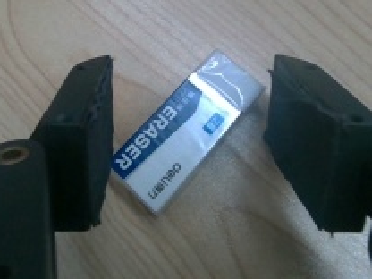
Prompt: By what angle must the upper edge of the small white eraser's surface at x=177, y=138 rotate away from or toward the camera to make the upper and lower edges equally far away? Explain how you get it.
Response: Normal (right, down, forward): (0.03, -0.23, -0.97)
Result: Turn it 14° toward the camera

